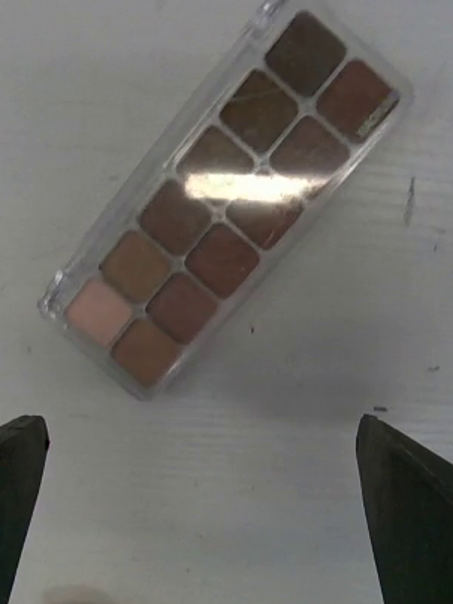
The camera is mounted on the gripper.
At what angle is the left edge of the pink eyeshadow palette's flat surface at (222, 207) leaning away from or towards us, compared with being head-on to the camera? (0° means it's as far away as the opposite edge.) 10 degrees away.
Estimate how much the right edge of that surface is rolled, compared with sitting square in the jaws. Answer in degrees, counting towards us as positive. 10
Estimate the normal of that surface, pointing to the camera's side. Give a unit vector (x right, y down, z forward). x=-0.17, y=0.11, z=-0.98
